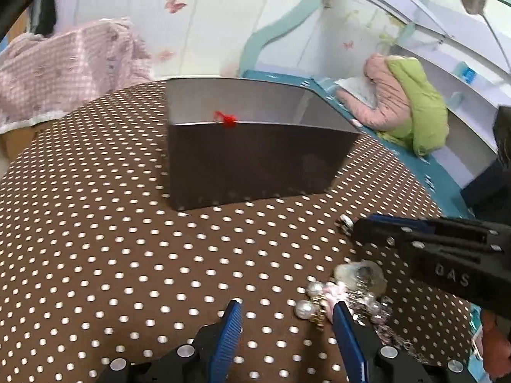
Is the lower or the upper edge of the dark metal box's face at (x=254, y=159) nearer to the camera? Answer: The upper edge
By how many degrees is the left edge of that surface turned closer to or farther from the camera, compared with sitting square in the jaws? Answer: Closer to the camera by 24 deg
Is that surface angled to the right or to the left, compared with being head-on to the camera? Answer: To the right
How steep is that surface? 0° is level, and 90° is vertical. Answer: 90 deg
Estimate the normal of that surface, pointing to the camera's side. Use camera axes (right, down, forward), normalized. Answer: (0.34, 0.69, -0.64)
